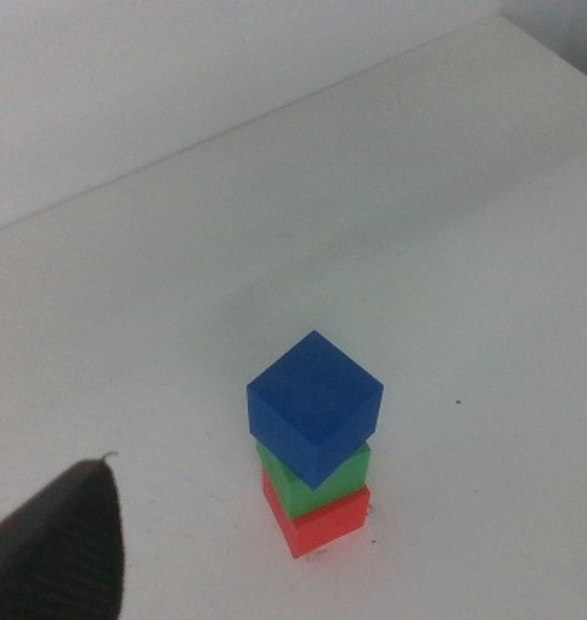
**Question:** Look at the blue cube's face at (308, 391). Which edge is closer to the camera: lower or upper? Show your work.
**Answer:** Normal (right, down, forward): (-0.03, -0.52, -0.85)
Result: the lower edge

